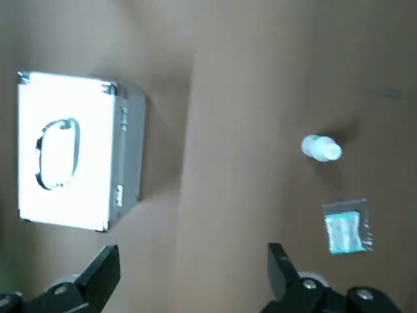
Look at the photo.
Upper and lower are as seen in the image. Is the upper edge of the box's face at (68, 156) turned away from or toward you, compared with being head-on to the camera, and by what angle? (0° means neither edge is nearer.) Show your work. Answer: Normal (right, down, forward): x=-0.03, y=0.12, z=-0.99
Result: toward me by 8 degrees
